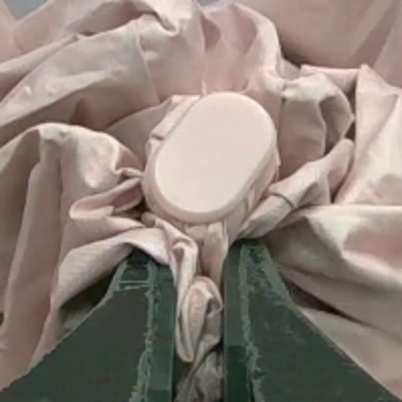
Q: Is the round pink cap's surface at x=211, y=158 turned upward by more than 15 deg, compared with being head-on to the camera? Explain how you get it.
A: Normal (right, down, forward): [-0.03, -0.56, -0.83]
Result: Yes.
